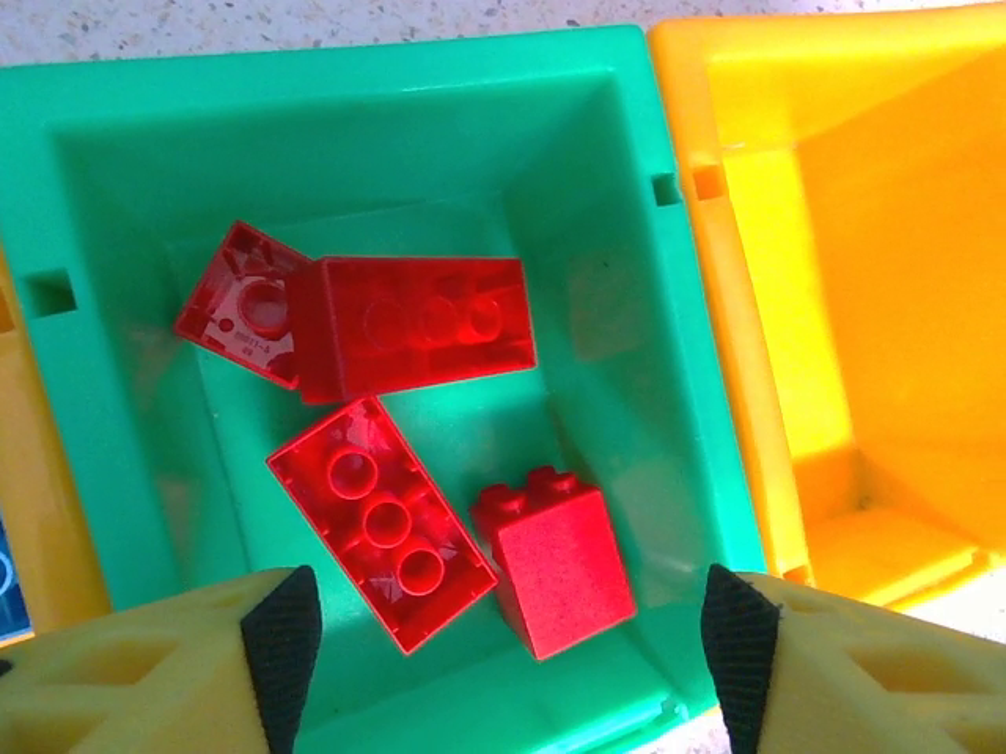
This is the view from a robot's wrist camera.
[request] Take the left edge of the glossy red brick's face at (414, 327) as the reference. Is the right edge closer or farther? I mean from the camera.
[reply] farther
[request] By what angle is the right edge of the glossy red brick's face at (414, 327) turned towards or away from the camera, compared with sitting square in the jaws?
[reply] away by 45 degrees
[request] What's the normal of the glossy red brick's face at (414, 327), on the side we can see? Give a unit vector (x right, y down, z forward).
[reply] x=0.70, y=-0.01, z=-0.72
